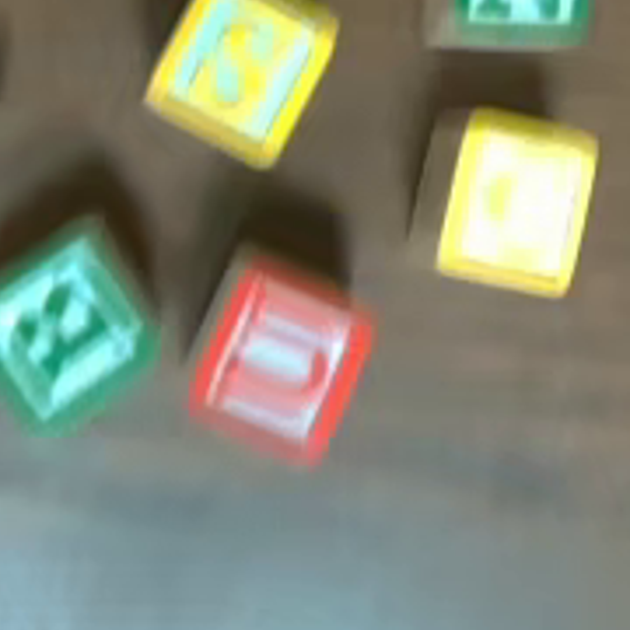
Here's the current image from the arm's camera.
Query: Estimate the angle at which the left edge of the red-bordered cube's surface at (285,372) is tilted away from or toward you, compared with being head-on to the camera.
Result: 6° toward
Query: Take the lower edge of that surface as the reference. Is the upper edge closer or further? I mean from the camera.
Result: closer
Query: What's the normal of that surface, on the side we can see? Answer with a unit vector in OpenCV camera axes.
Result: [0.13, 0.16, -0.98]
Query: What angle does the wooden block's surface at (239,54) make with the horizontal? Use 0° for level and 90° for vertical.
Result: 1°
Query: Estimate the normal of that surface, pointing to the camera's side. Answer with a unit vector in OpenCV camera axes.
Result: [0.12, 0.19, -0.98]
